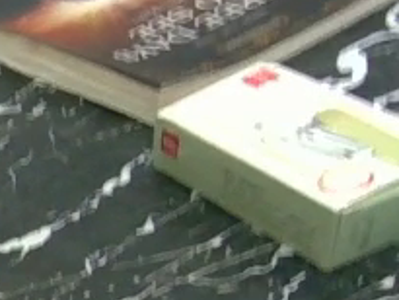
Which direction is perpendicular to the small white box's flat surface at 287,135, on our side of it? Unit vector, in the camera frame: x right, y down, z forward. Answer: (-0.06, -0.81, -0.58)
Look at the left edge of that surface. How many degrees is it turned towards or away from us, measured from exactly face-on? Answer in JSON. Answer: {"direction": "away", "degrees": 1}
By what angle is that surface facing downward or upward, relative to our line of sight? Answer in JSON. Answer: {"direction": "up", "degrees": 54}
